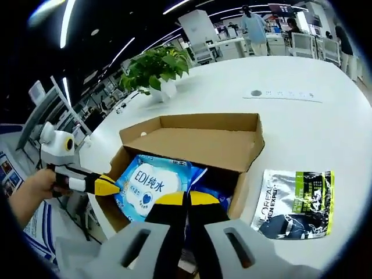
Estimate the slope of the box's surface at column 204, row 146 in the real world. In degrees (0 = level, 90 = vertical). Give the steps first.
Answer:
Normal (right, down, forward): [-0.16, -0.93, -0.33]
Up: [-0.42, -0.65, -0.63]
Result: 28 degrees
